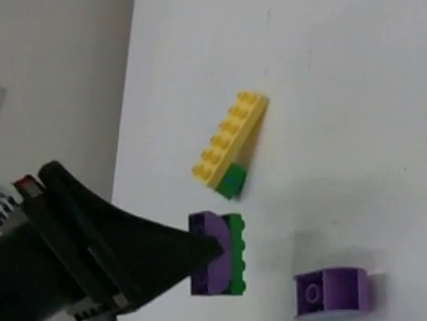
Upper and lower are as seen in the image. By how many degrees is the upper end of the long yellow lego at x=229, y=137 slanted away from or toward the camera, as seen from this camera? 6° away.
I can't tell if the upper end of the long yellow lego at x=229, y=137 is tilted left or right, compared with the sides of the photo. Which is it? Right.
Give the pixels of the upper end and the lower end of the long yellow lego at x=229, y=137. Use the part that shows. x=258, y=91 and x=202, y=182
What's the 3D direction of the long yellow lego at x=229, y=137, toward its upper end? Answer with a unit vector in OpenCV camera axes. (0.54, -0.84, 0.07)
